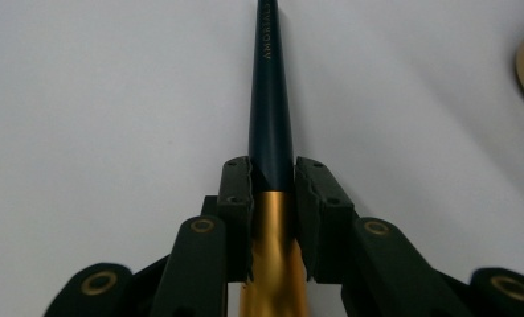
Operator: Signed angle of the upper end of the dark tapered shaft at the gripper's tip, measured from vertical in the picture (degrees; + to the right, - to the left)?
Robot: -1
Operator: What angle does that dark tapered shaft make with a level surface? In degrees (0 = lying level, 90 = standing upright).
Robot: 9 degrees
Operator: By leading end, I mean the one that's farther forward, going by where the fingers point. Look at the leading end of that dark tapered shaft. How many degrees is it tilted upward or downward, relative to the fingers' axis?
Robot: up by 50 degrees
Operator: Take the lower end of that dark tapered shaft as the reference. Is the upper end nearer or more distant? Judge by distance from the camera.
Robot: more distant
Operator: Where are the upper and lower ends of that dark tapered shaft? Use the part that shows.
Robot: [267, 0] and [270, 191]
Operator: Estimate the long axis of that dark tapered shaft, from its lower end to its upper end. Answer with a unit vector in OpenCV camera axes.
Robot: [0.00, -0.93, 0.38]
